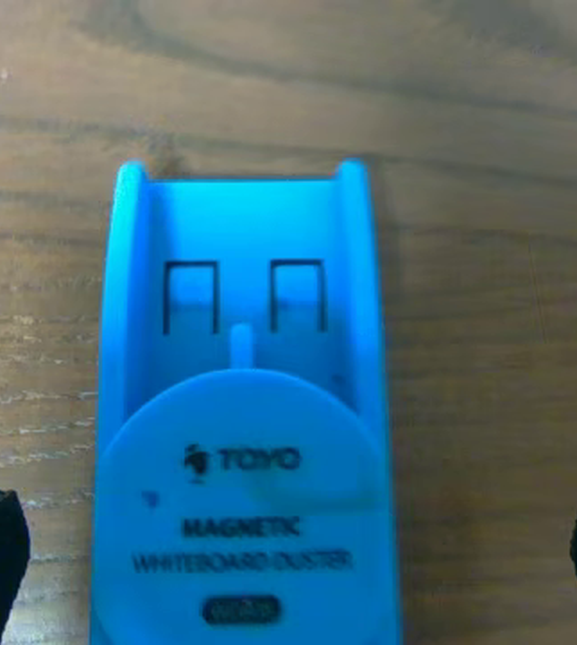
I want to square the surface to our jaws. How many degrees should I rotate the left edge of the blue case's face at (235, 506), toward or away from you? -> Turn it away from me by 4°.
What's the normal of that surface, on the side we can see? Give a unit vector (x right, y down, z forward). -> (0.05, -0.24, -0.97)
